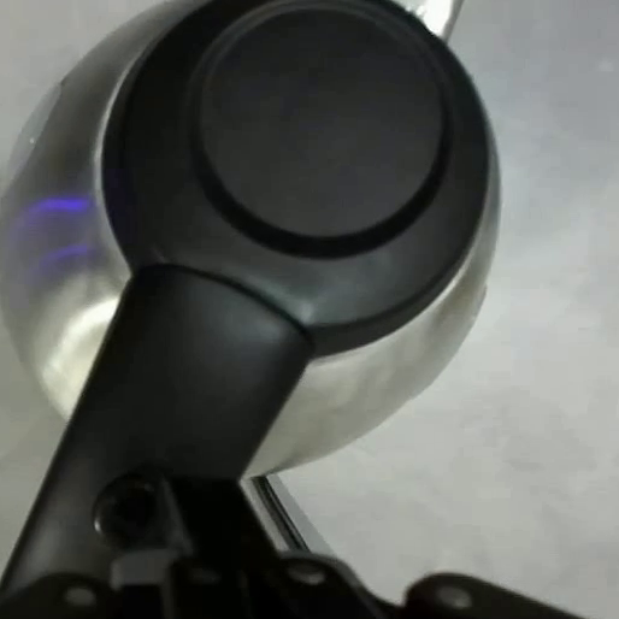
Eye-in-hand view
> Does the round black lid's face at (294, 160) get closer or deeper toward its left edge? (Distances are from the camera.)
Closer.
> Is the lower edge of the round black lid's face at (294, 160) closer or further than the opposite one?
Closer.
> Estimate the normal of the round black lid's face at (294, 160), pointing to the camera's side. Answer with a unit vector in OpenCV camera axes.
[0.26, -0.23, -0.94]
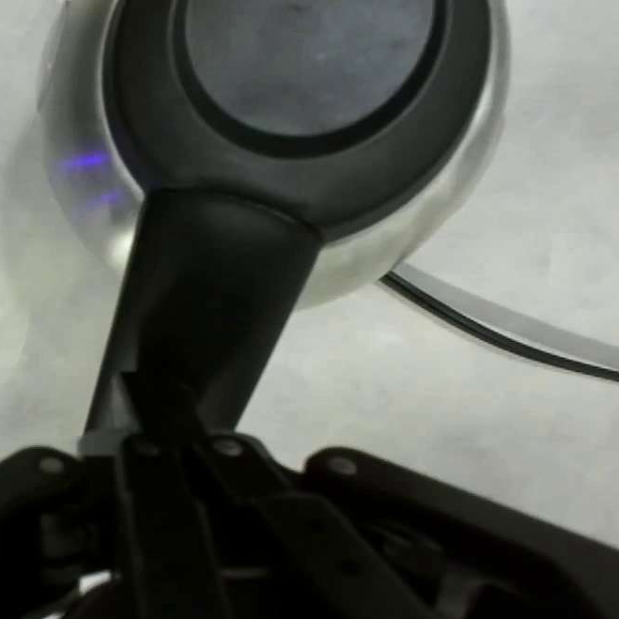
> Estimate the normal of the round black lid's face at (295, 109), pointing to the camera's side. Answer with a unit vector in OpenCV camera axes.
[0.15, 0.18, -0.97]
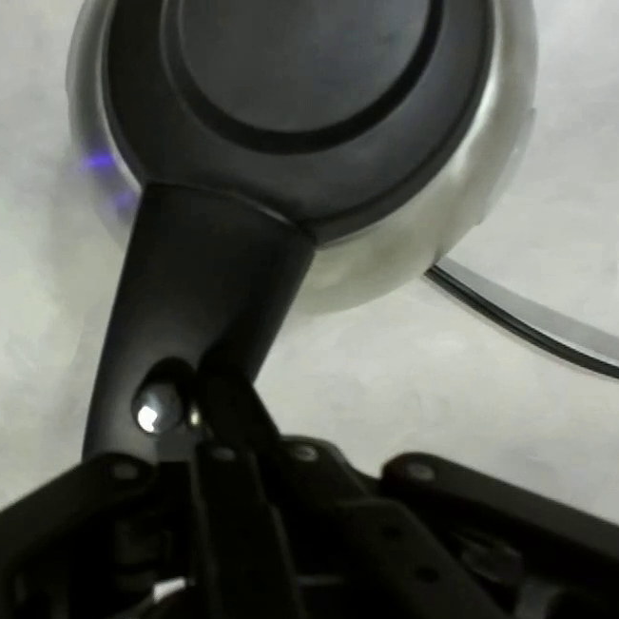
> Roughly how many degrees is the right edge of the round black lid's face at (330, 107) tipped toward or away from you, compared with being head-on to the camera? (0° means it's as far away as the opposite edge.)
3° away.
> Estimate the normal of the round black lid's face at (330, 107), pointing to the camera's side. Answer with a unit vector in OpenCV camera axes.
[0.04, 0.07, -1.00]
